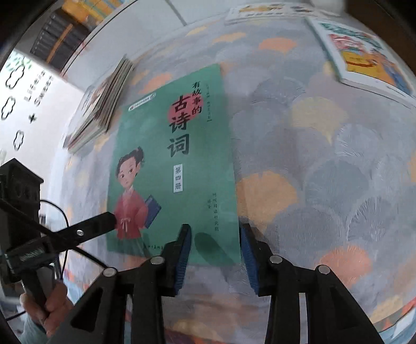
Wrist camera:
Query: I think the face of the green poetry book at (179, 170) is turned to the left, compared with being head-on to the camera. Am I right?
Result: Yes
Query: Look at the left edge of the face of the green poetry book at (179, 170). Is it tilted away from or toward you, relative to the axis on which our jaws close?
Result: Away
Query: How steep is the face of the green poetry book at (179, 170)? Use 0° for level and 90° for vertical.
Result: 1°
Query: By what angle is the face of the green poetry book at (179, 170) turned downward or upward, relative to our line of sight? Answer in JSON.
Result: {"direction": "up", "degrees": 20}
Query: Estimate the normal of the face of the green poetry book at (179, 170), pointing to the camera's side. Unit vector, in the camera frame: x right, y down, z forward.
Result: x=-0.40, y=-0.28, z=-0.87
